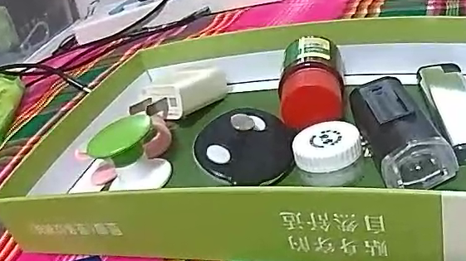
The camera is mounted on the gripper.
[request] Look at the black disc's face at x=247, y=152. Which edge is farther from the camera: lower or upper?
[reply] Upper
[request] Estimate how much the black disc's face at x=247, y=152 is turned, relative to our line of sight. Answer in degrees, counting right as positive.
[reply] 11
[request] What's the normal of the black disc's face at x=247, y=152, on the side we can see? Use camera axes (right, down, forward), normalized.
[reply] (0.12, -0.69, -0.72)
